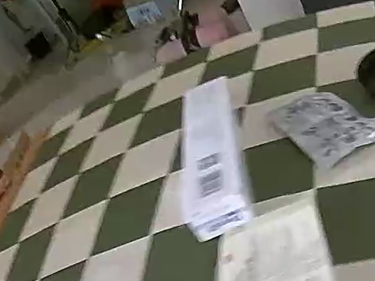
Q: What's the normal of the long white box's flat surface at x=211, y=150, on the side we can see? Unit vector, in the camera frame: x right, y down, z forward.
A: (-0.49, -0.73, -0.49)
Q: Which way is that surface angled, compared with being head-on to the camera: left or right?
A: Left
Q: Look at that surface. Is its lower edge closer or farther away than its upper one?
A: Closer
